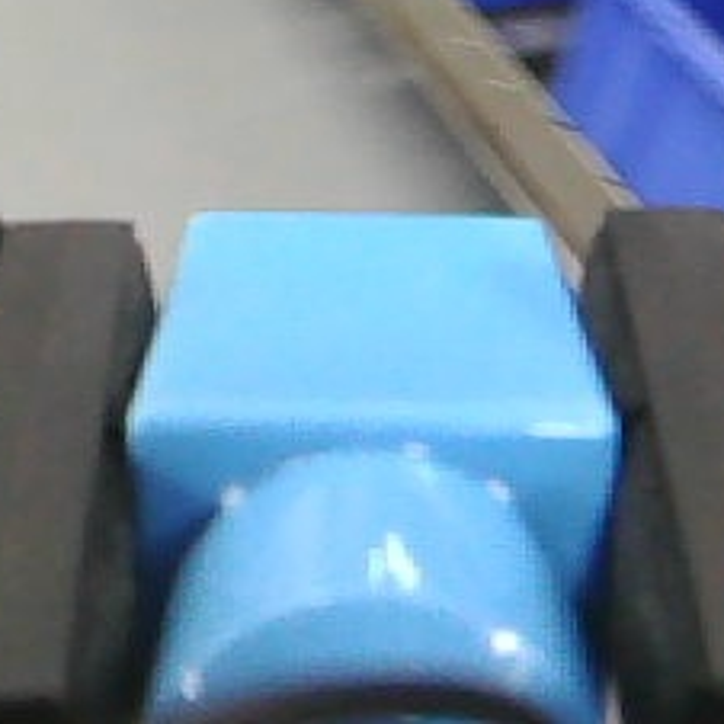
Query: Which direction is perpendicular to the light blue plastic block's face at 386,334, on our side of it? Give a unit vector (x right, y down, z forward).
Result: x=0.02, y=-0.84, z=-0.55
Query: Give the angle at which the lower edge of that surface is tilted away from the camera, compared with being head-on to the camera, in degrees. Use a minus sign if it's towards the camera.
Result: -58
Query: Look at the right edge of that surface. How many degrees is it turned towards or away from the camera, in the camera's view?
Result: Away by 3°.
